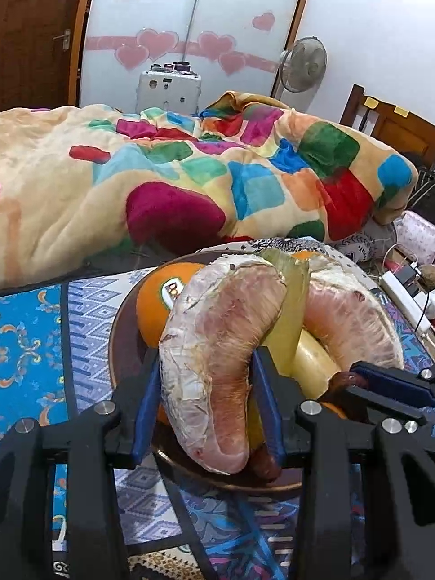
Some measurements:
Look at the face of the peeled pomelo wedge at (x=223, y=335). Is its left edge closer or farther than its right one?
closer
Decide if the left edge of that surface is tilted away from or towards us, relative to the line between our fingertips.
towards
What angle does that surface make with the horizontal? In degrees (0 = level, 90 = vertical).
39°
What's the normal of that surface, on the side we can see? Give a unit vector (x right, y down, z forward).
(0.51, -0.12, -0.85)
